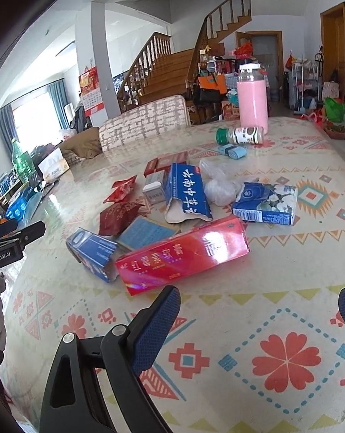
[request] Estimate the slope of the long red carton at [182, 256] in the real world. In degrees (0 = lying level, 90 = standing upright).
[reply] 1 deg.
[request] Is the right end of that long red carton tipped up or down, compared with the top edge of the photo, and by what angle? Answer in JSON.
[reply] {"direction": "up", "degrees": 21}
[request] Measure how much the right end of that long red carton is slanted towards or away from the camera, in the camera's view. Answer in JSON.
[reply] {"direction": "towards", "degrees": 10}
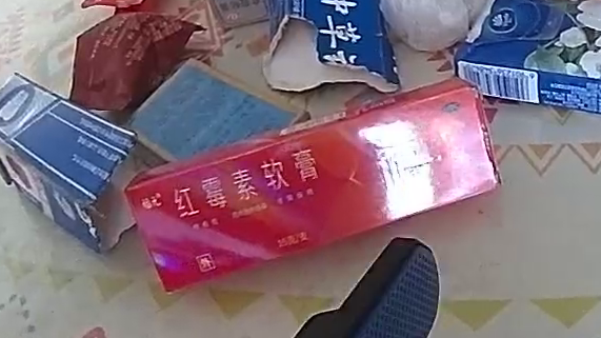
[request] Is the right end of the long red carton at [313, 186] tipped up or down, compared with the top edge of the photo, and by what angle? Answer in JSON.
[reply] {"direction": "up", "degrees": 17}
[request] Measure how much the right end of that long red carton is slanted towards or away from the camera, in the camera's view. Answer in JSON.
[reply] {"direction": "towards", "degrees": 7}
